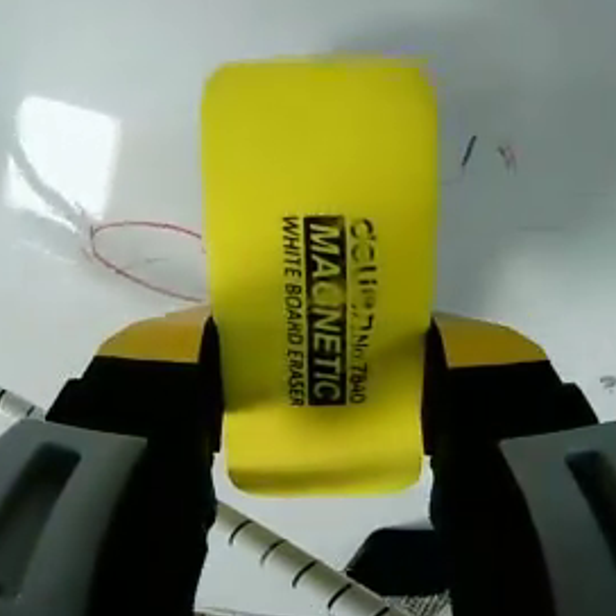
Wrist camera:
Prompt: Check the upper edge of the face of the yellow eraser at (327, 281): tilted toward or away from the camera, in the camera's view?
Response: Toward the camera

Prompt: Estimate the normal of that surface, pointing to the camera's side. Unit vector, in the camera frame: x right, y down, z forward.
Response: [-0.02, 0.35, -0.94]

